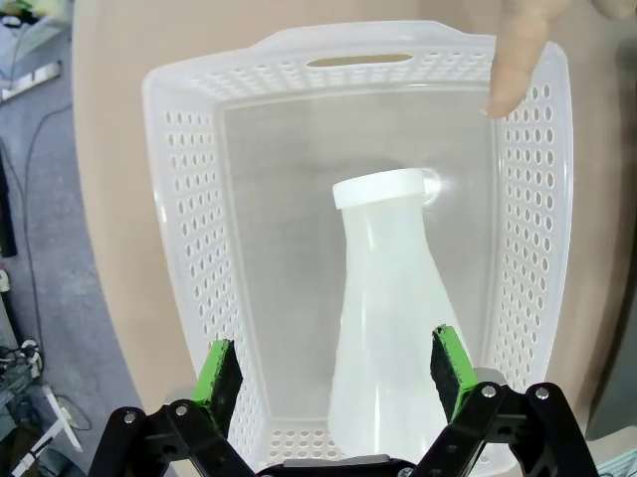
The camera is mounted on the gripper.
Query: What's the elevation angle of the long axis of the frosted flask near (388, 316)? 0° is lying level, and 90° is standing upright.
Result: 15 degrees.
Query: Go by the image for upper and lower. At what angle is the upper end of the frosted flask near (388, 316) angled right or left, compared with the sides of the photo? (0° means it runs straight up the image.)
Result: 0 degrees.
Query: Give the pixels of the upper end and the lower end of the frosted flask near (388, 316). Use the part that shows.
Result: (385, 170) and (383, 463)
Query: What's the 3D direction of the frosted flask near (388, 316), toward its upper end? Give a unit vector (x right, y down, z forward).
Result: [-0.02, -1.00, -0.01]
